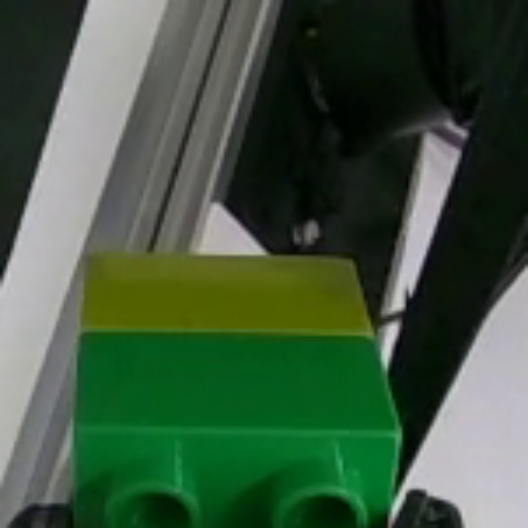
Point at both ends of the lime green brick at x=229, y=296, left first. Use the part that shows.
x=86, y=294 and x=373, y=299

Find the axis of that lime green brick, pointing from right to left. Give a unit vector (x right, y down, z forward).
x=-1.00, y=-0.02, z=-0.09

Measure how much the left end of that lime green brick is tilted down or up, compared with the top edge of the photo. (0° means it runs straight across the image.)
1 degree up.

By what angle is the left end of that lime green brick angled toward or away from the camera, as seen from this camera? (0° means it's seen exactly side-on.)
4 degrees toward the camera.

